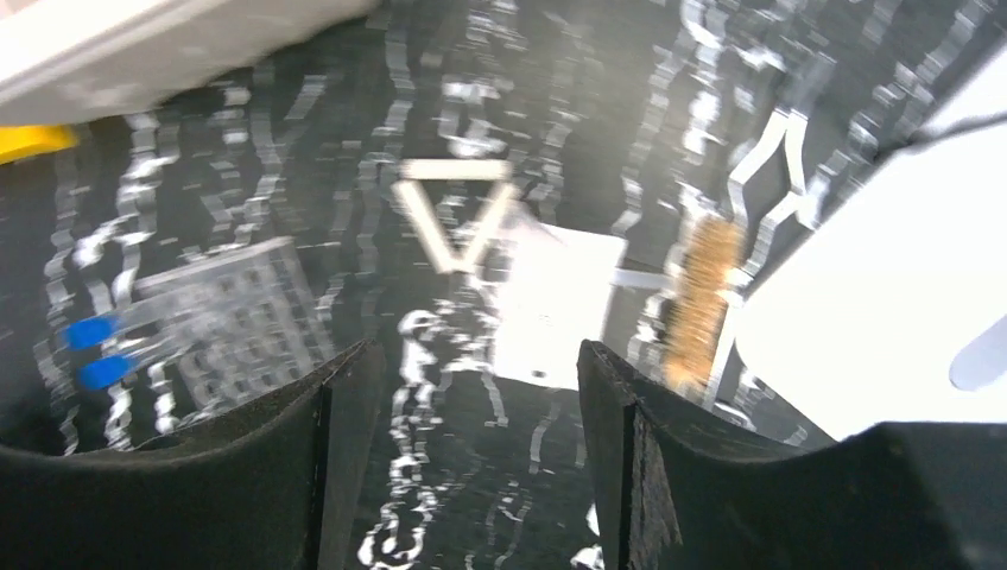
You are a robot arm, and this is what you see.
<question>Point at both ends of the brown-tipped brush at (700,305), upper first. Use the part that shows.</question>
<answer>(721,217) and (680,391)</answer>
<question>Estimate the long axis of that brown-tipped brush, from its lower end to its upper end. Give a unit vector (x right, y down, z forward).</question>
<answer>[0.15, -0.97, -0.21]</answer>
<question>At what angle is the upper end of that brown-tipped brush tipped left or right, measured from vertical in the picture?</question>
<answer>right by 13°</answer>
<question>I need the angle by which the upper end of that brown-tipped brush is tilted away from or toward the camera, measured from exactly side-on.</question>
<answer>toward by 11°</answer>
